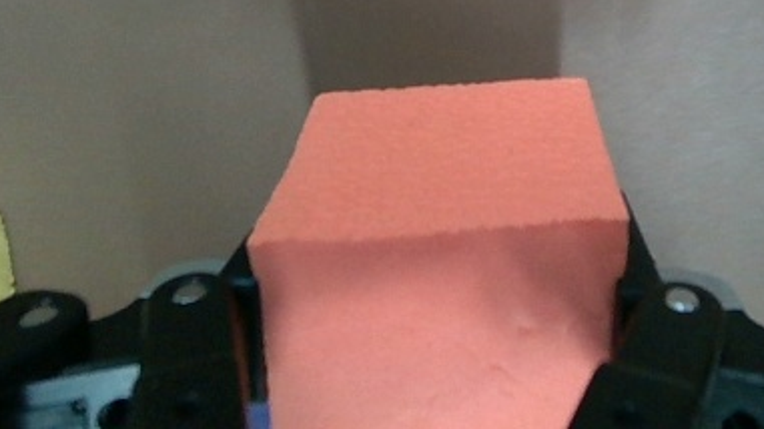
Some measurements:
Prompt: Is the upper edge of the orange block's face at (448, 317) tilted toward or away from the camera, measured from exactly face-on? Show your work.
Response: Normal (right, down, forward): (-0.12, 0.48, -0.87)
Result: toward

